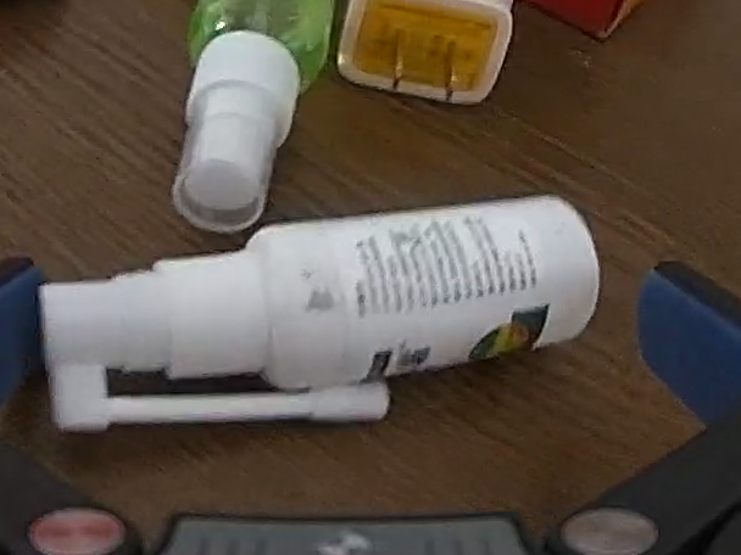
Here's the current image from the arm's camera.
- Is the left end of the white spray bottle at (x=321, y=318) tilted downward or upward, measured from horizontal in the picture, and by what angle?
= Downward by 13 degrees.
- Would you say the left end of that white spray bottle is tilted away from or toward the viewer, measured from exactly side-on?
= Toward the viewer.
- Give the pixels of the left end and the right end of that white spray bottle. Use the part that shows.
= (x=43, y=373) and (x=595, y=246)
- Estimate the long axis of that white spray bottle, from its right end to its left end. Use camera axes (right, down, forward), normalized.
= [-0.94, 0.22, -0.25]
